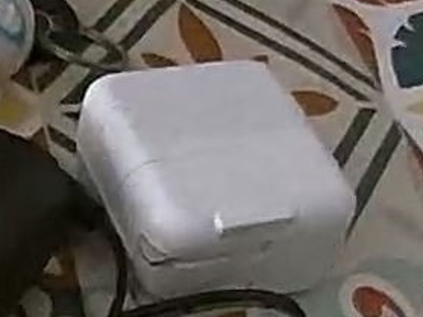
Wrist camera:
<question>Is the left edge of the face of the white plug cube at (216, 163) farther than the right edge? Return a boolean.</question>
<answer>false</answer>
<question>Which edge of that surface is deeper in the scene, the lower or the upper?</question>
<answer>upper</answer>
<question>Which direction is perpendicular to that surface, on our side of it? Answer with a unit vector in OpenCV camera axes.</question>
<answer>x=0.22, y=-0.68, z=-0.70</answer>
